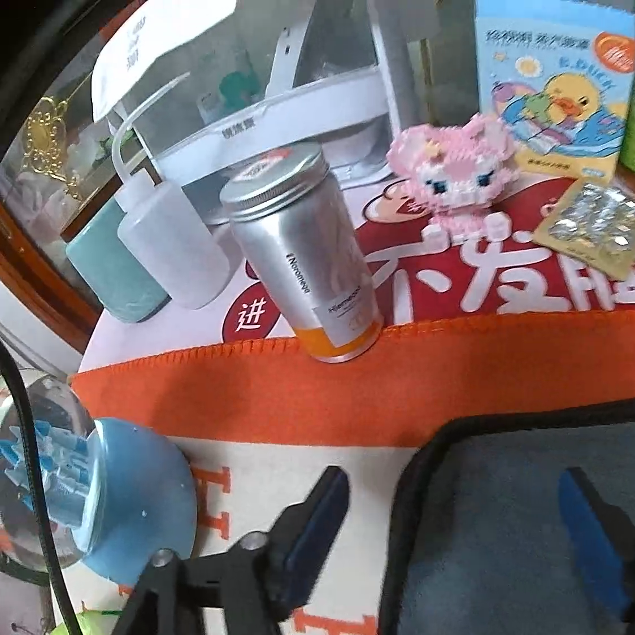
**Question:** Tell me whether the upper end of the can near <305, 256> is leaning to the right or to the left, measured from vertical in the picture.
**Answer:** to the left

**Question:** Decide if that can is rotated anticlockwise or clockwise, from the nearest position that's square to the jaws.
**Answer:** anticlockwise

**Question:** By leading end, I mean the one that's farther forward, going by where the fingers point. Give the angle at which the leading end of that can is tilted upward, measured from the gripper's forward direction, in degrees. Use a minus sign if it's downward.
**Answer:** -49

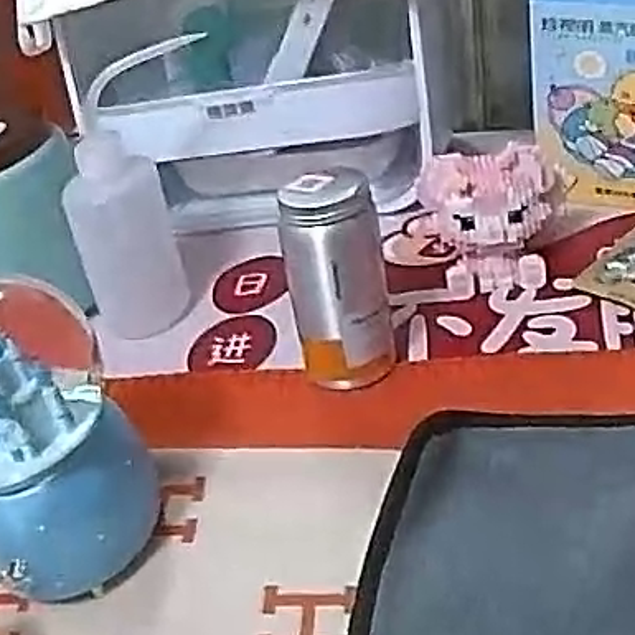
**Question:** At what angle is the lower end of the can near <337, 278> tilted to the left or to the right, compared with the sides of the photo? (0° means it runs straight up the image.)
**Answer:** to the right by 10°

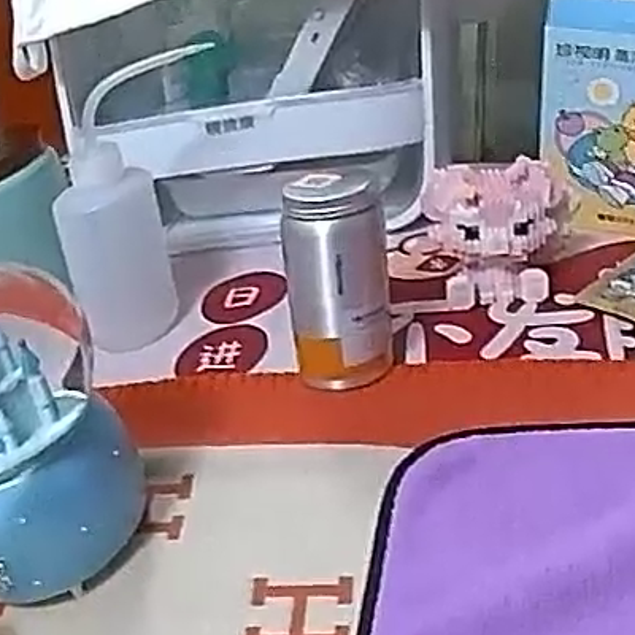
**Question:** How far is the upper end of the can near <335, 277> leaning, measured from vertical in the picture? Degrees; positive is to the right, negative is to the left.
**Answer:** -6

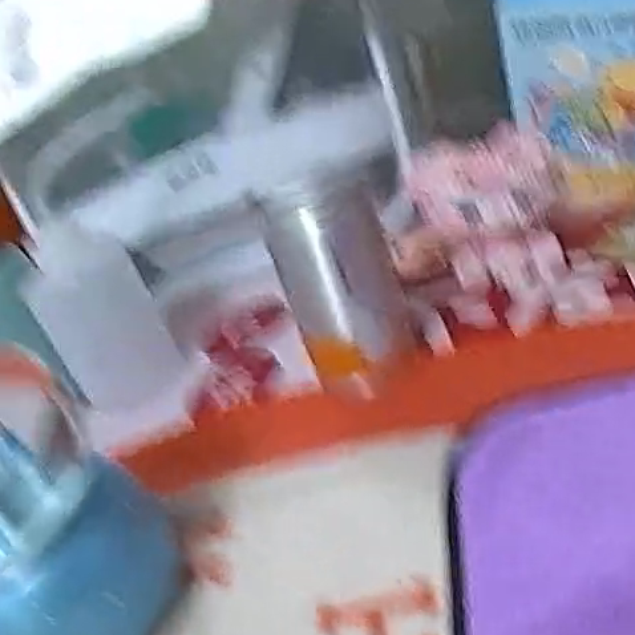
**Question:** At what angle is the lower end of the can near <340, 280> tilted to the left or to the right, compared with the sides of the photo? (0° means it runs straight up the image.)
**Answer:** to the right by 17°

